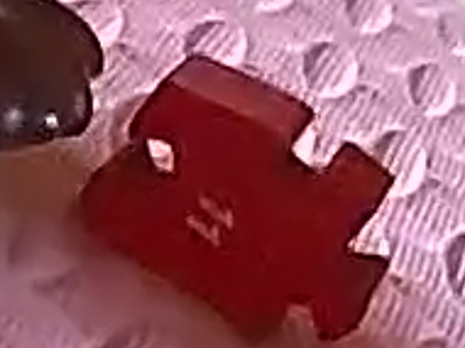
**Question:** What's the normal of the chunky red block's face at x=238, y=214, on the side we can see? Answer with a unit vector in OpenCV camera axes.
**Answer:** x=-0.27, y=0.33, z=-0.90

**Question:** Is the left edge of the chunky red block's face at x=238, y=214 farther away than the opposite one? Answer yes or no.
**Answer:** yes

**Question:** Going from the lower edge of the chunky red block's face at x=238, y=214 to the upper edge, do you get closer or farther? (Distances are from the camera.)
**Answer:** closer

